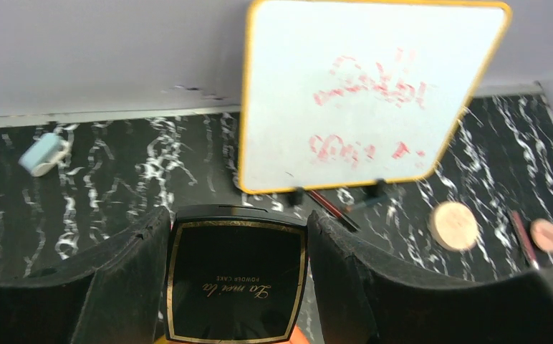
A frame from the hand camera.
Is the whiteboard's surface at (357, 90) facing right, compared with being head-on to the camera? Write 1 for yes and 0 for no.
1
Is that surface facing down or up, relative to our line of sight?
down
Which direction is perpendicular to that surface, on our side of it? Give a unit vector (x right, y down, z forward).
(0.27, 0.57, -0.77)
